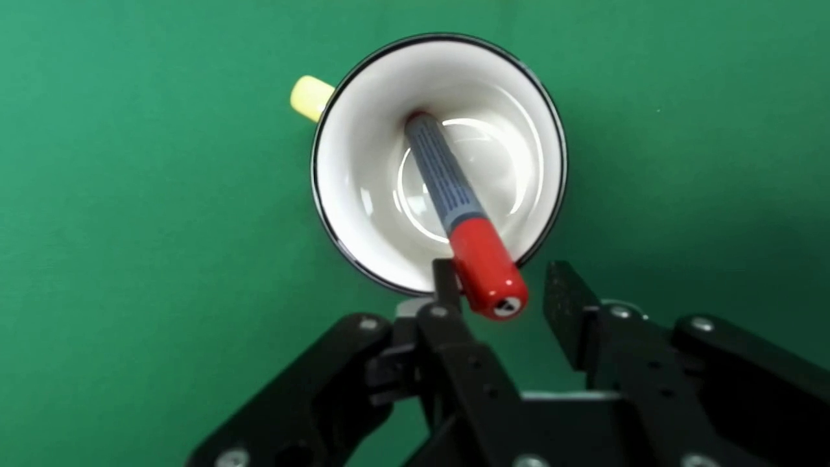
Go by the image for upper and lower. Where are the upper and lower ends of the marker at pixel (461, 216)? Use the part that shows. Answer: (412, 114) and (510, 318)
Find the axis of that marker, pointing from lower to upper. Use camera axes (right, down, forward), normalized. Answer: (-0.23, -0.66, 0.72)
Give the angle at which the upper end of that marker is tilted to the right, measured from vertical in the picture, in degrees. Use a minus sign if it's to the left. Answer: -26
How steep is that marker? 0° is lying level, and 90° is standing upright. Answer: 43°.
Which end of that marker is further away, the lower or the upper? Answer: Upper.
